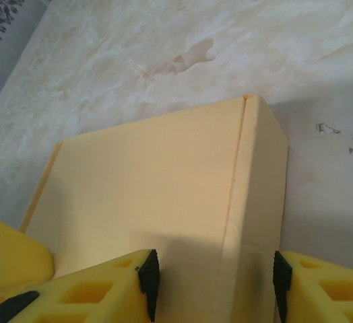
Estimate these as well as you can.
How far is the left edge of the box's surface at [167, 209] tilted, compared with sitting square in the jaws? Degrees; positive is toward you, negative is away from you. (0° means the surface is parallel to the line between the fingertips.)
-31
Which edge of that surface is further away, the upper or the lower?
The upper edge.
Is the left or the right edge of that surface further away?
The left edge.
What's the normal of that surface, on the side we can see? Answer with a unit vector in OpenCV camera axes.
(-0.62, -0.37, -0.69)
